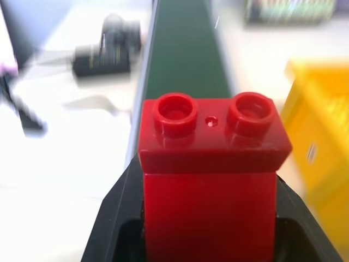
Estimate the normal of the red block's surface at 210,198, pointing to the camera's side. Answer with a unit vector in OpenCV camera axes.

x=0.01, y=0.06, z=-1.00

